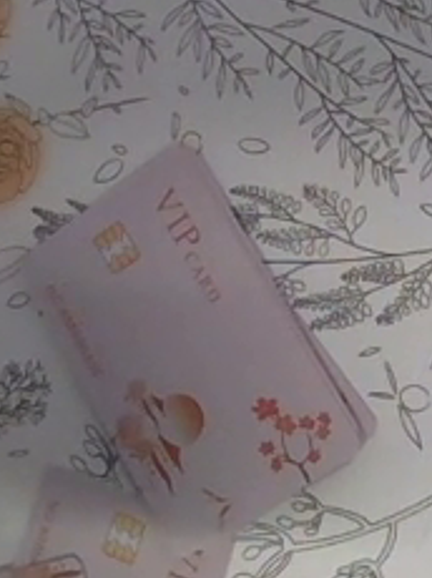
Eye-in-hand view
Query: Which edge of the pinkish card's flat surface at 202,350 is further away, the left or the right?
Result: the left edge
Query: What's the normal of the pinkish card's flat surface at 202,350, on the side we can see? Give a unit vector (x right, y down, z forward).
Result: (-0.28, -0.06, -0.96)
